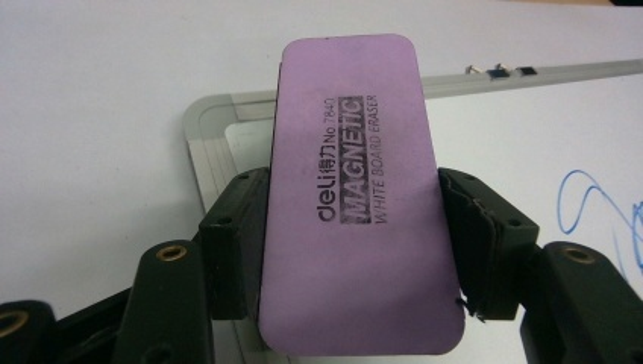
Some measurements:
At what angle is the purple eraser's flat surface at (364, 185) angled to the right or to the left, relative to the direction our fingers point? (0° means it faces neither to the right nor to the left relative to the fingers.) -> 1 degree left.
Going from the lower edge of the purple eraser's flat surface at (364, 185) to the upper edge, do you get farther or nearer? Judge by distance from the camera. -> Farther.
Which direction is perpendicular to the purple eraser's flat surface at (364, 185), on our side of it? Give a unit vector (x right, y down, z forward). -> (-0.02, -0.43, -0.90)
